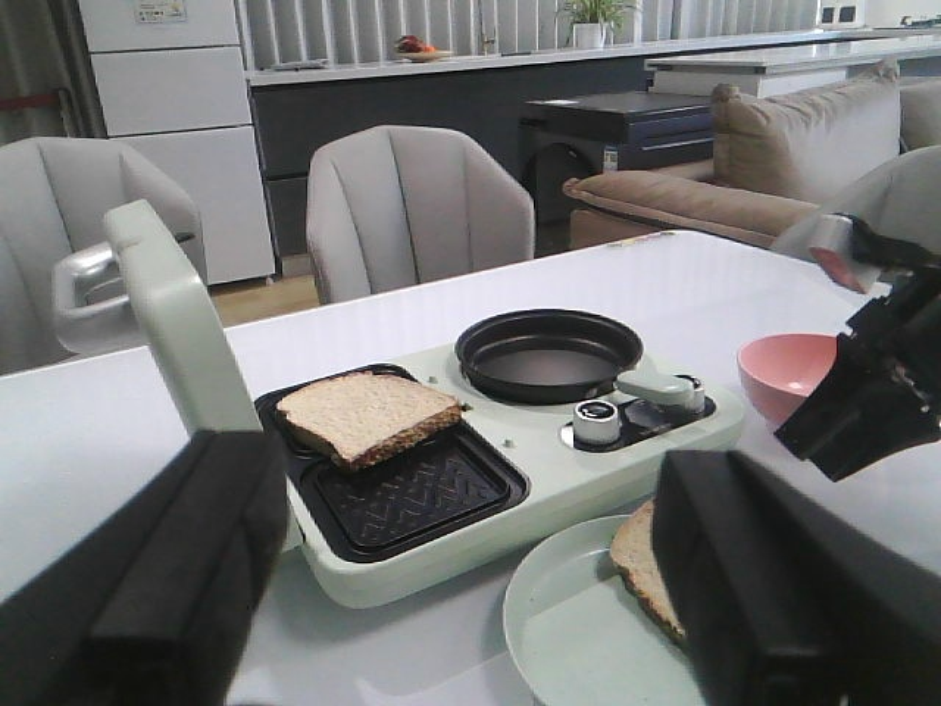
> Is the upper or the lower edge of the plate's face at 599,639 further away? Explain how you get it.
Normal (right, down, forward): (-0.02, -0.90, -0.43)
Result: Upper
